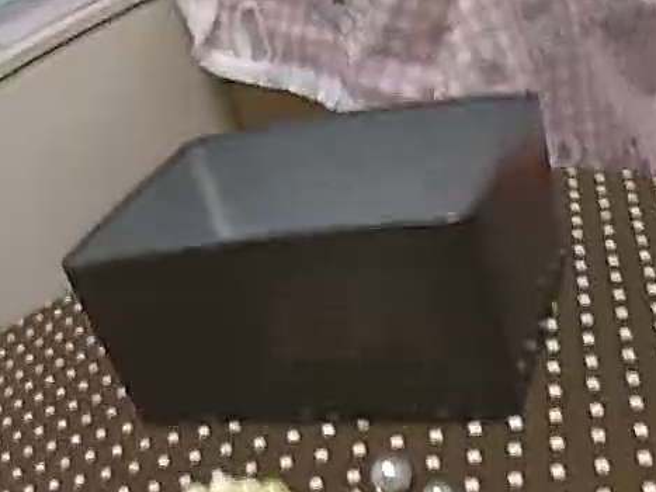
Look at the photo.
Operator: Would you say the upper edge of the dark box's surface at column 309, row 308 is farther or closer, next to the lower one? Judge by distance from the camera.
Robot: closer
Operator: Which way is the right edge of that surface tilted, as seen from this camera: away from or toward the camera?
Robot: toward
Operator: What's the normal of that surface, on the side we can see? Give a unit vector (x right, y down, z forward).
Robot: (-0.36, 0.51, -0.78)
